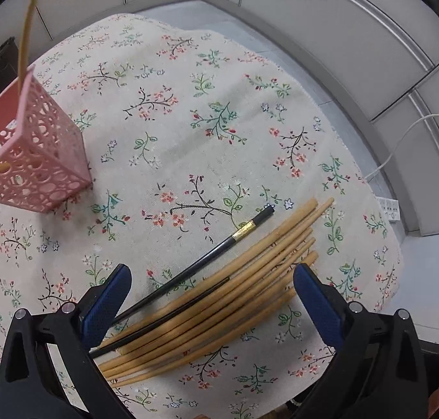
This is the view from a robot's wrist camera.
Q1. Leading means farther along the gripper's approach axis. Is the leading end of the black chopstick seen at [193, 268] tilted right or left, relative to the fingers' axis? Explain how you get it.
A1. Ends: right [273, 208]; left [110, 323]
Axis, left to right (right, down, forward): x=0.80, y=-0.57, z=0.19
Fingers: x=-0.04, y=-0.26, z=0.97
Result: Right

